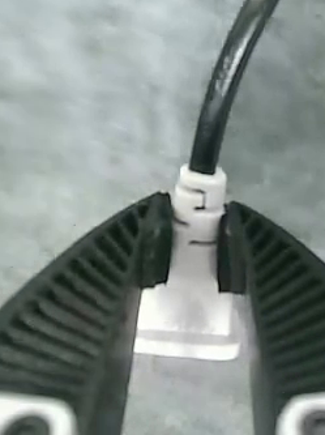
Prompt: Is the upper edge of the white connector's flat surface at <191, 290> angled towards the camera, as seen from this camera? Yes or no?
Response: yes

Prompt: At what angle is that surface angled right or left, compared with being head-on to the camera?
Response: left by 2 deg

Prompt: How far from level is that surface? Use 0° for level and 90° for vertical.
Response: 5 deg

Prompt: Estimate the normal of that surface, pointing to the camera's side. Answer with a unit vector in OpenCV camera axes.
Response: x=-0.08, y=0.33, z=-0.94

